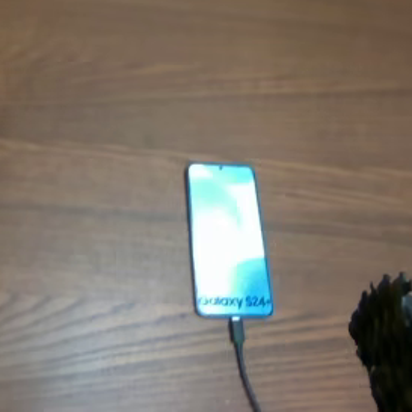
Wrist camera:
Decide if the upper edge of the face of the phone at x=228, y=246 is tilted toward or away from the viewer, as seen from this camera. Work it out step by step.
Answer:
Normal (right, down, forward): (0.29, -0.34, -0.89)
Result: away
